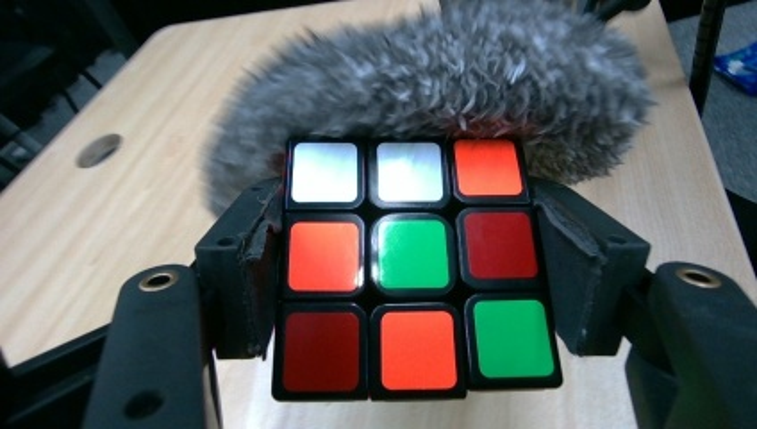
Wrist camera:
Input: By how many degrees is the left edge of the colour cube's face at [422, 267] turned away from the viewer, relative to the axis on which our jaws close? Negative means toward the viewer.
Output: -1
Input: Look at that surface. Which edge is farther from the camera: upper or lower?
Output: upper
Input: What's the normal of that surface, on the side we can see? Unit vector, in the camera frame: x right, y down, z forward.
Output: (0.01, -0.35, -0.94)
